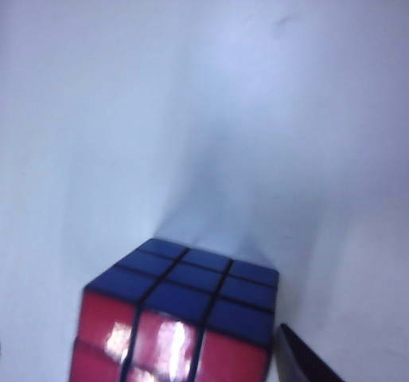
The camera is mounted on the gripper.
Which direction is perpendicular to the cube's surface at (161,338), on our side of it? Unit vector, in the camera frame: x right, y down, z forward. x=-0.26, y=0.09, z=-0.96
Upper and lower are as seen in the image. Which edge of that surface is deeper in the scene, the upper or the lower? Lower
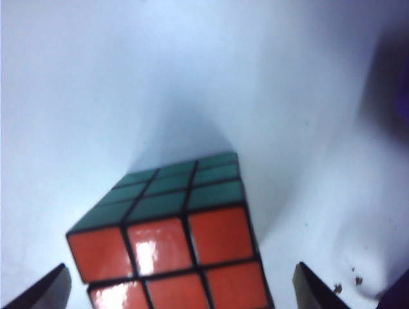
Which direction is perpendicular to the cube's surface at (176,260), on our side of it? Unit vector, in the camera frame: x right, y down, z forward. x=-0.05, y=0.26, z=-0.96
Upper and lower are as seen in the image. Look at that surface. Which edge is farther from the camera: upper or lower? Lower
